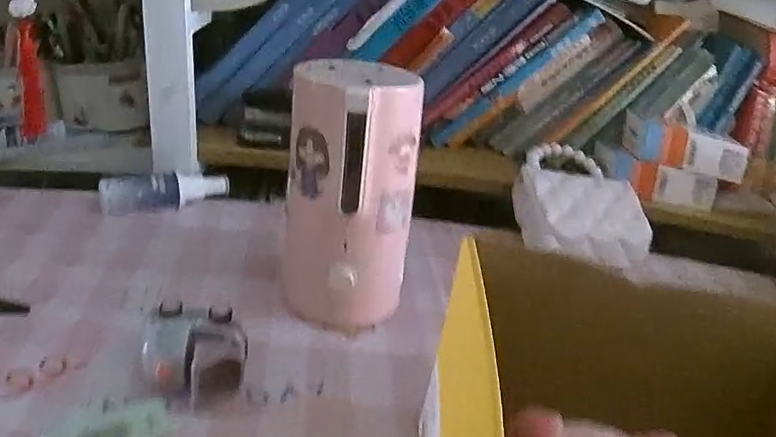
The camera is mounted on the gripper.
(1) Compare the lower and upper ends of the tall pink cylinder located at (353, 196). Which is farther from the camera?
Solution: The lower end
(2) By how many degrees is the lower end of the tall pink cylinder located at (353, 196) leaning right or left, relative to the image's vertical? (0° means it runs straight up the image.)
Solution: 2° left
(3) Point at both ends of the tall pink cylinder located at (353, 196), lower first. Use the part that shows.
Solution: (345, 331) and (356, 60)
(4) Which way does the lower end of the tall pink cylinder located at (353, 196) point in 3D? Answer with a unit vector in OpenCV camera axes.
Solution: [-0.08, 0.91, 0.40]
